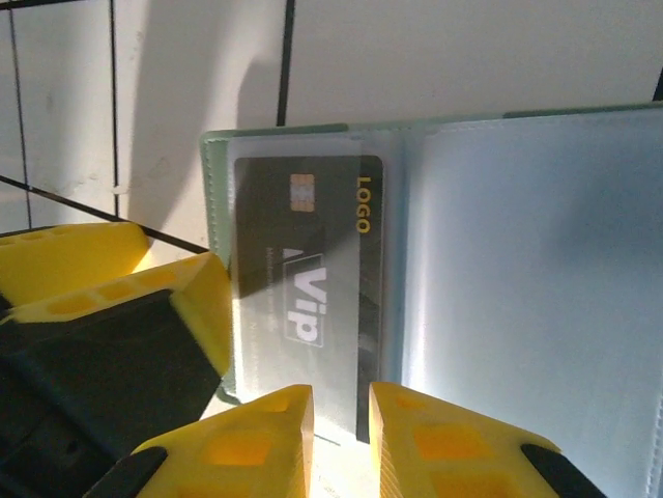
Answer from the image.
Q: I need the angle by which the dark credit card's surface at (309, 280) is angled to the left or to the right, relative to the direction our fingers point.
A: 32 degrees to the left
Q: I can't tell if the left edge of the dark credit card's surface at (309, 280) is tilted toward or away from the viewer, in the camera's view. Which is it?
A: away from the viewer
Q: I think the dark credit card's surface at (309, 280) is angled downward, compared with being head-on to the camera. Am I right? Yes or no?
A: yes
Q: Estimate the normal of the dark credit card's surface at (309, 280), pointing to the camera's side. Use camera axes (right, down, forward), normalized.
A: [-0.53, 0.19, -0.82]
